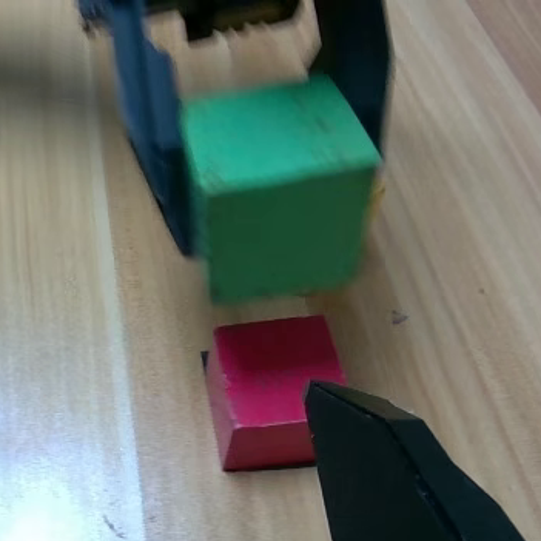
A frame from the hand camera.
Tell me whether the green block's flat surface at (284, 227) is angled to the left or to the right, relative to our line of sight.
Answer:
to the right
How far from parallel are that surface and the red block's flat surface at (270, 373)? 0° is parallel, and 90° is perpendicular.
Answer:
77°
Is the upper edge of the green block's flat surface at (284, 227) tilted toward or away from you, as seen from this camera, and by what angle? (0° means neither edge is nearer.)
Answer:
toward me by 38°
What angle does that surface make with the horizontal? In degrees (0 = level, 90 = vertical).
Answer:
79°
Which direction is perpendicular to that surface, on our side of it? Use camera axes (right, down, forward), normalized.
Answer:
x=0.26, y=0.64, z=-0.72
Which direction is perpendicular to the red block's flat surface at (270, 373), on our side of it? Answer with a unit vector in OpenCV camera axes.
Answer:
x=0.13, y=-0.60, z=-0.79
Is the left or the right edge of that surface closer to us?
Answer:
the left edge
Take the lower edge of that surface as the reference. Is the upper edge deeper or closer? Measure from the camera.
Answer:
deeper
